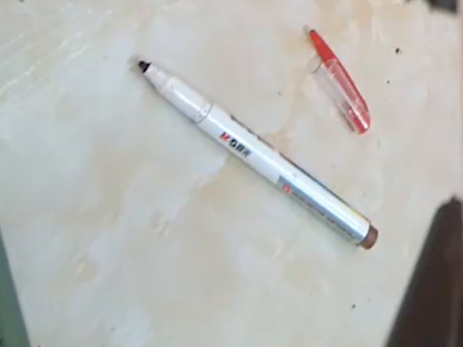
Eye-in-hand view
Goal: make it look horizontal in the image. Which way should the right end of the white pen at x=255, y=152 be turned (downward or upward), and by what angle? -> Turn it 37° upward.
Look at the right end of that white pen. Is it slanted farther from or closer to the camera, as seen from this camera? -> Farther from the camera.
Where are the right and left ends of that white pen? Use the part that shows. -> x=375, y=242 and x=134, y=61
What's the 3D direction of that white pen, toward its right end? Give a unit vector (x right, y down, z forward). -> x=0.75, y=0.52, z=0.40
